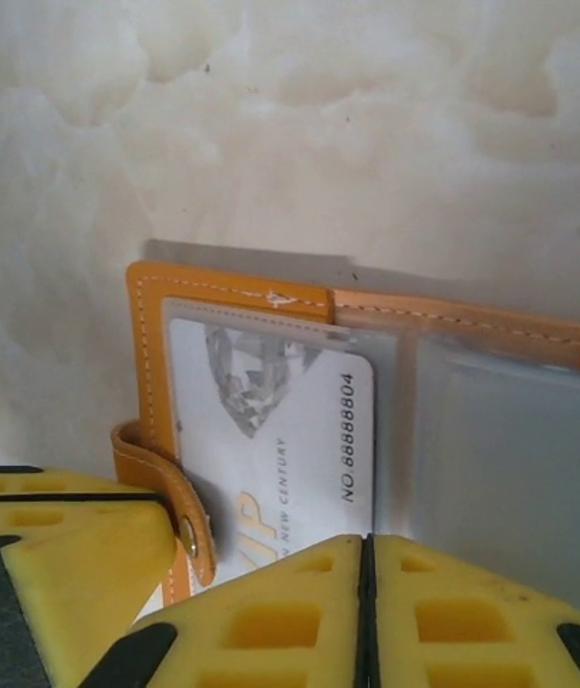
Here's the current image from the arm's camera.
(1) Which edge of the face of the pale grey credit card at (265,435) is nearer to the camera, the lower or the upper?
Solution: The upper edge
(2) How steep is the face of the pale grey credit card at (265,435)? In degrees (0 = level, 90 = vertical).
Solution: 0°
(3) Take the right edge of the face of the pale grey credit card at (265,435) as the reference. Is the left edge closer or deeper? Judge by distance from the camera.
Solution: Deeper
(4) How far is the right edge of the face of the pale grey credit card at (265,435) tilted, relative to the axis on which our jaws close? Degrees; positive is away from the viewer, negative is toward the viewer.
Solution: -32
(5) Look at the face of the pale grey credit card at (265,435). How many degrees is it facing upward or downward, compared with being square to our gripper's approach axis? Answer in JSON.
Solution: {"direction": "up", "degrees": 12}
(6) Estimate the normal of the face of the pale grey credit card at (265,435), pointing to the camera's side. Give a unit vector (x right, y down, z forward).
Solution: x=-0.64, y=0.20, z=-0.74
